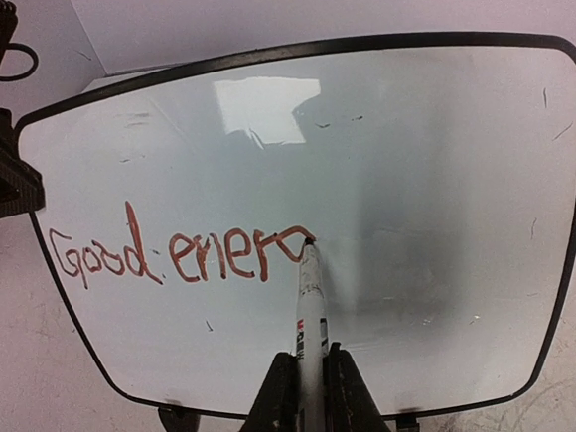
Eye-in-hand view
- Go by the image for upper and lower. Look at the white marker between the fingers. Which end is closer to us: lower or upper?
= lower
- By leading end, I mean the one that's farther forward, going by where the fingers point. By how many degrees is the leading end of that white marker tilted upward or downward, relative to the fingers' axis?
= 6 deg down
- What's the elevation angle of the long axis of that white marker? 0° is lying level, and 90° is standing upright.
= 29 deg
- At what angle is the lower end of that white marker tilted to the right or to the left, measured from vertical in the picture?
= 1 deg left
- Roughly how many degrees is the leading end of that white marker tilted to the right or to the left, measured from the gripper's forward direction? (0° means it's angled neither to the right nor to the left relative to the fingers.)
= 1 deg right
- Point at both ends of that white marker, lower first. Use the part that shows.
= (310, 431) and (313, 241)
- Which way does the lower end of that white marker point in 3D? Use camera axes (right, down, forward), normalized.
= x=-0.07, y=0.41, z=-0.91
